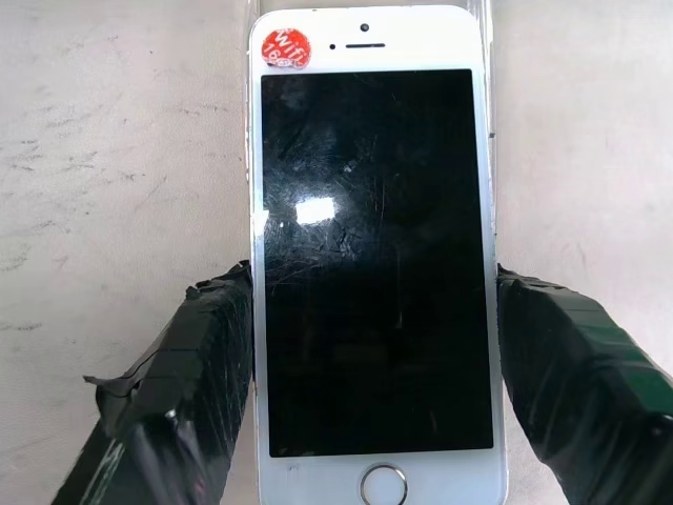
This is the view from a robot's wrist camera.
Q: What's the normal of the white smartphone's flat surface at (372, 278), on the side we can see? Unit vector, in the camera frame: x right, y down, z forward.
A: [0.01, -0.09, -1.00]
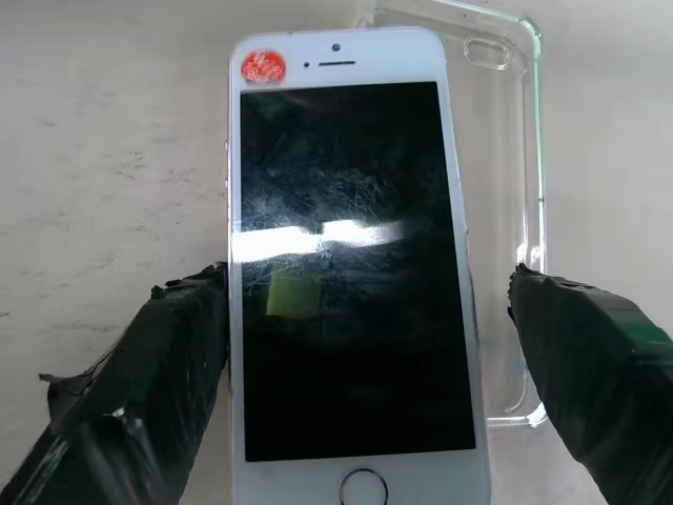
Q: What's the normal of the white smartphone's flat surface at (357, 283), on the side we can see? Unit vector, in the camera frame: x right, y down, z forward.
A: [0.06, -0.22, -0.97]
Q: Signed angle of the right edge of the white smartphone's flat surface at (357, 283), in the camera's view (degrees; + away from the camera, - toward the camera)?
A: 6
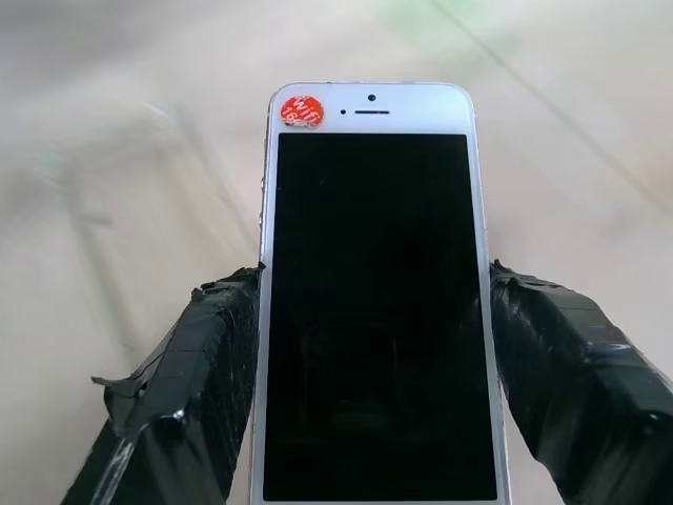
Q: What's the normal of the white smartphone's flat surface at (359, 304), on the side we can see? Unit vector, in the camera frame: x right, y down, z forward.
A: [-0.04, -0.37, -0.93]
